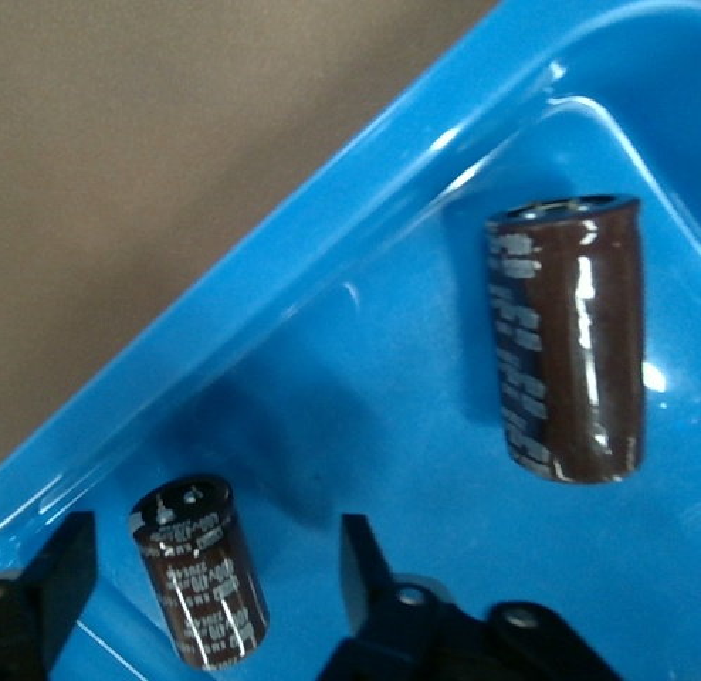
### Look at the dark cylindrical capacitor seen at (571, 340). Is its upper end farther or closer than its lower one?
closer

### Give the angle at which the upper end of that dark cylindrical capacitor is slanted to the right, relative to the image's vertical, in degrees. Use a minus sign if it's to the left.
-3

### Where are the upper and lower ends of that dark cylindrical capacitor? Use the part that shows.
(562, 199) and (579, 482)

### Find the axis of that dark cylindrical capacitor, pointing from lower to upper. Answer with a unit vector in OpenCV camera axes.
x=-0.18, y=-0.93, z=-0.32

